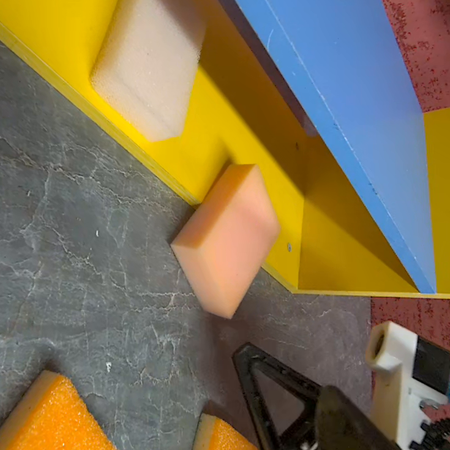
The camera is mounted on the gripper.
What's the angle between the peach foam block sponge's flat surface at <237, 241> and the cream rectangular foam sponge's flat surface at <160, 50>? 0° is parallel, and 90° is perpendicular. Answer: 9 degrees.
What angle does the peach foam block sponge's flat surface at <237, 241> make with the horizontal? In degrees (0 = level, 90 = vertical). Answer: 9 degrees.
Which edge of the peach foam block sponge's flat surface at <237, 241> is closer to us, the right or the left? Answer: Left.
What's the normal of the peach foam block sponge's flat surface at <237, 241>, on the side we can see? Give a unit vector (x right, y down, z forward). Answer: x=0.80, y=0.05, z=-0.60
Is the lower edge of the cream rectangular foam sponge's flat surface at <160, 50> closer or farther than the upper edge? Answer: Closer.
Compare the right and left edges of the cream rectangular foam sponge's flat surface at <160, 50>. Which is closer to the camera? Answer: Left.
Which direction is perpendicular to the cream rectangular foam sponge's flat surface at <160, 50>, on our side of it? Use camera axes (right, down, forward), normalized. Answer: x=0.83, y=-0.08, z=-0.55
